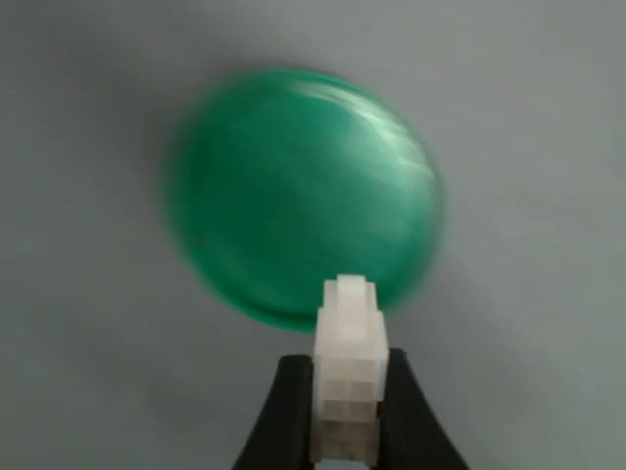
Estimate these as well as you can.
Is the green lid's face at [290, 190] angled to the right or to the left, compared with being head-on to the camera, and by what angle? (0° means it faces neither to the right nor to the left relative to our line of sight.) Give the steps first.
Normal (right, down, forward): (-0.05, 0.35, -0.93)
Result: 5° left
